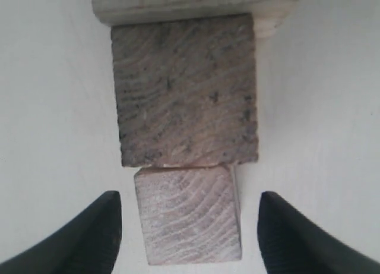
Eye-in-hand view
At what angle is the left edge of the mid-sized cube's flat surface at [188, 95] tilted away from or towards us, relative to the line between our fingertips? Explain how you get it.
Normal (right, down, forward): x=-0.14, y=0.16, z=-0.98
Line between the fingertips: x=1.00, y=0.02, z=0.02
Result: away from us by 9 degrees
